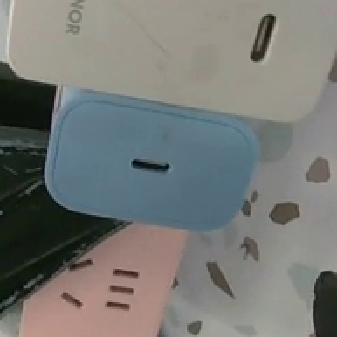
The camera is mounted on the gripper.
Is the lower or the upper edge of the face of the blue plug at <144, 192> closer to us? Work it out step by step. Normal (right, down, forward): [0.02, 0.47, -0.88]
Result: upper
